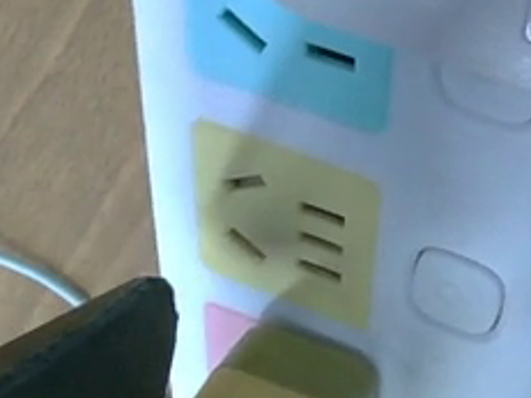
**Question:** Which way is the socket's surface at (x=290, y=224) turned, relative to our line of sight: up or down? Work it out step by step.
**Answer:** Normal (right, down, forward): [-0.53, 0.54, -0.65]
Result: Down

